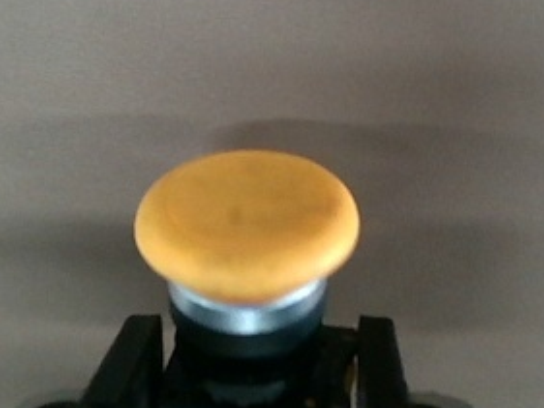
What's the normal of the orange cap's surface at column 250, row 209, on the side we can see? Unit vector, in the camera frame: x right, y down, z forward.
[-0.04, -0.78, -0.63]
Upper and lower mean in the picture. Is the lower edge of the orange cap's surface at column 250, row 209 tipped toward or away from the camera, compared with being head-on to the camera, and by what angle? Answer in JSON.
{"direction": "toward", "degrees": 51}
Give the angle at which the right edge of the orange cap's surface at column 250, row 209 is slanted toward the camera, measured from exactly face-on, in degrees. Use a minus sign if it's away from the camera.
5
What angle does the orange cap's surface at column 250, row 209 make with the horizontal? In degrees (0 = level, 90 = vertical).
80°
